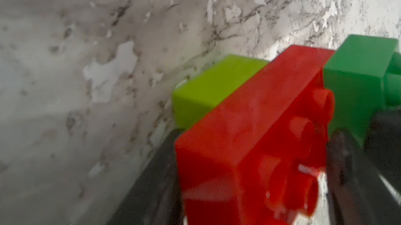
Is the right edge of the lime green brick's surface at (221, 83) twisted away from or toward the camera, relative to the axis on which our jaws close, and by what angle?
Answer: 7° toward
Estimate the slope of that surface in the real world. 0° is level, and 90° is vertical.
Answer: 89°
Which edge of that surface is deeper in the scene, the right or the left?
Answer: left
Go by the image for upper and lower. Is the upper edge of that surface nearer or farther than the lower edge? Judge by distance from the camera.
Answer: farther
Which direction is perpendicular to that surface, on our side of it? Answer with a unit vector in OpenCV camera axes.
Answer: (-0.17, -0.86, -0.49)
